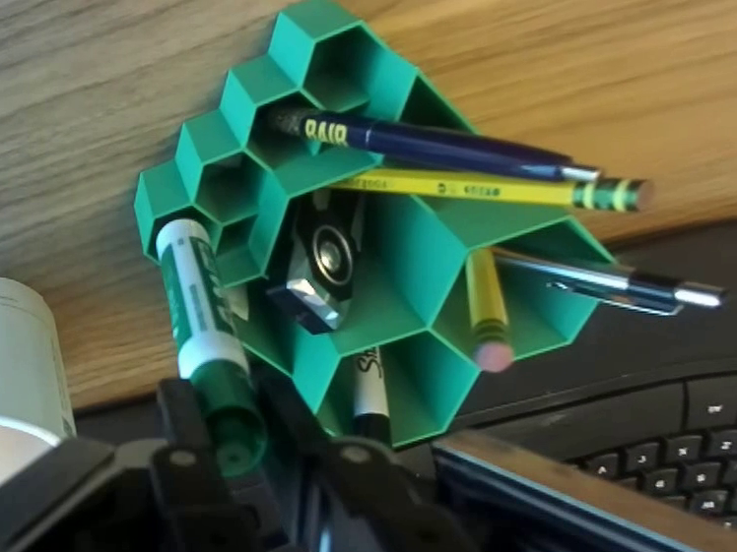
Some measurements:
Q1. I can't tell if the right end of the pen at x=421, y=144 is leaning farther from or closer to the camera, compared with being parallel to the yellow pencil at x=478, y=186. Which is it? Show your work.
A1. Ends: right x=598, y=179; left x=267, y=114
Axis, left to right (right, down, forward): (0.77, 0.32, -0.55)
Other ends: right x=652, y=198; left x=331, y=177
Other axis, left to right: (0.69, 0.18, -0.70)
Result: farther

